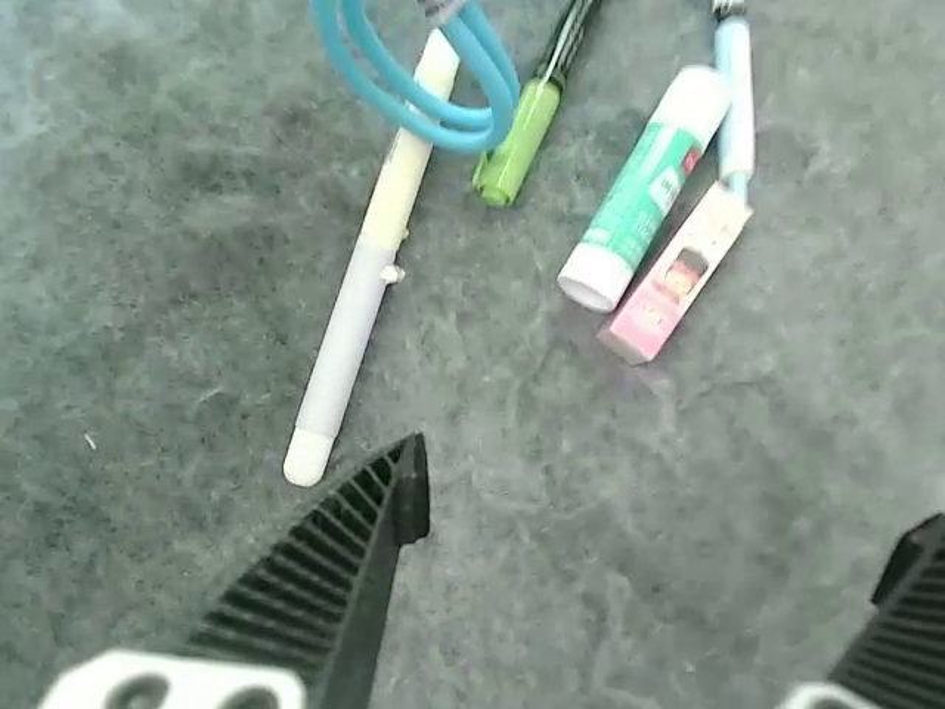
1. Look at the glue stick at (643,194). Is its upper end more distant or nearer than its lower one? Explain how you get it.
Ends: upper (711,68); lower (582,305)
Axis, lower to upper (right, down, forward): [0.49, -0.85, 0.20]
Result: More distant
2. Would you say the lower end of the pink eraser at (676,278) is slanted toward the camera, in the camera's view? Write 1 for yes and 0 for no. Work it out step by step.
Ends: lower (621,356); upper (736,194)
Axis, upper to lower (right, down, forward): [-0.59, 0.80, -0.12]
Result: 1
